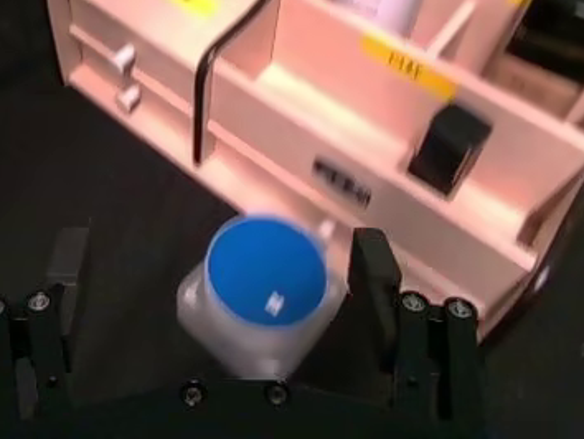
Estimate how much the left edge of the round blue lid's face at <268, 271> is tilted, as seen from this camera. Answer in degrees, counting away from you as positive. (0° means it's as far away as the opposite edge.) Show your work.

Normal (right, down, forward): (0.11, -0.51, -0.86)
Result: -5

